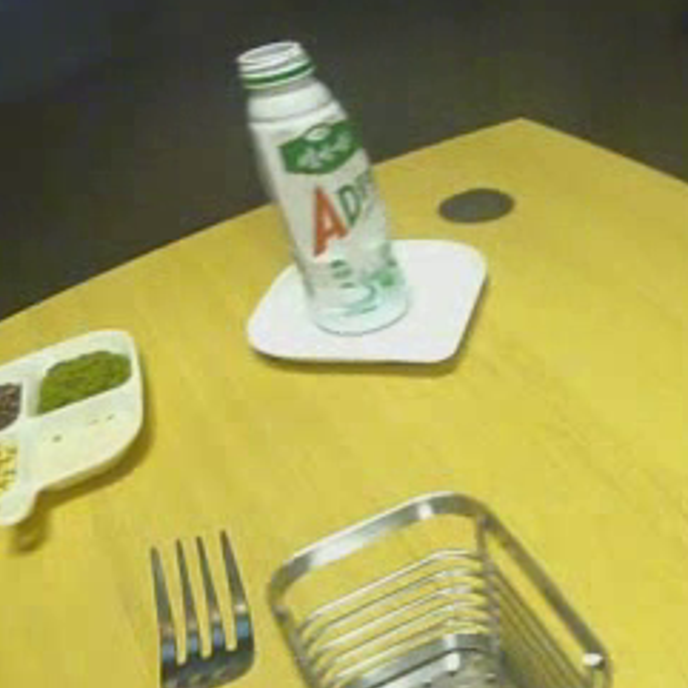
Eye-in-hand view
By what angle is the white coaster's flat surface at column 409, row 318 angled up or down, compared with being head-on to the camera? 56 degrees up
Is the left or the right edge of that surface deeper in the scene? the left edge
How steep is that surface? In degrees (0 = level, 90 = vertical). 1 degree
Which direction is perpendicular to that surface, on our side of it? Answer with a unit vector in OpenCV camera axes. (-0.26, -0.79, -0.56)
